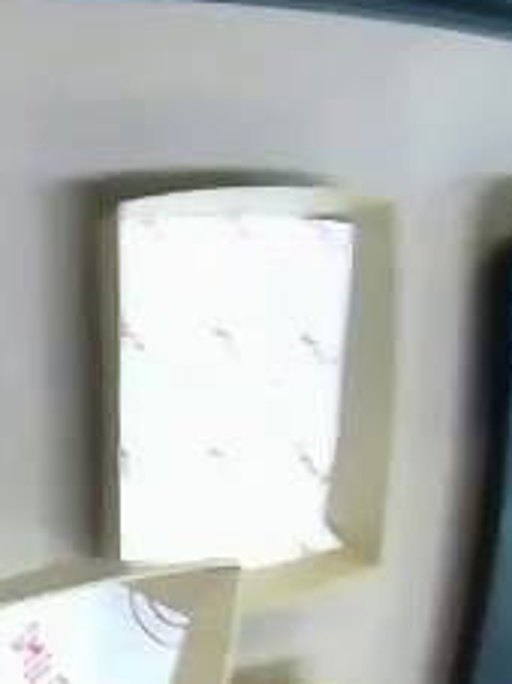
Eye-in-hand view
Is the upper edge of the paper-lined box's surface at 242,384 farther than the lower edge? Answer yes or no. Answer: No.
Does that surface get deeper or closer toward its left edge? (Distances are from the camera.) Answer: Closer.
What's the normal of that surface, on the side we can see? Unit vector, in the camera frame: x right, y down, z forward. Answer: (0.63, 0.15, -0.77)
